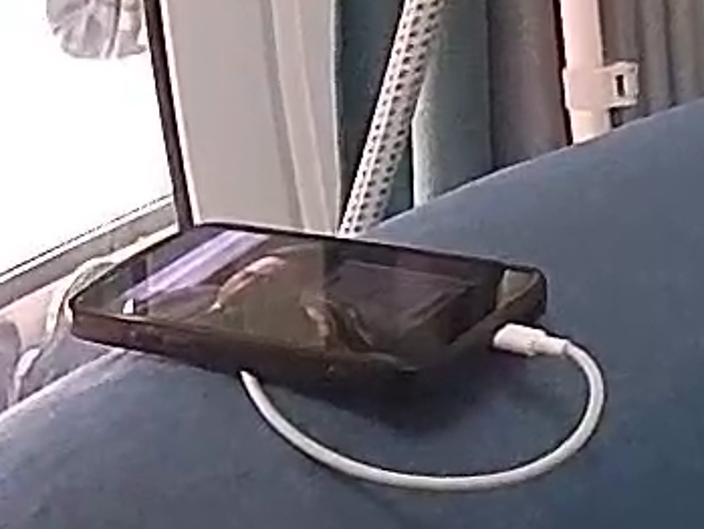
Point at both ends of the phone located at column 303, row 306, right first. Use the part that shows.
column 541, row 326 and column 69, row 293
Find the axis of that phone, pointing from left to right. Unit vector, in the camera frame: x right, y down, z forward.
(0.87, 0.09, -0.48)
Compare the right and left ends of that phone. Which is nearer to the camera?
Right.
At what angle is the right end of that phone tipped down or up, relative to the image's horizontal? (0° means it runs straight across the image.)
Down by 4°.
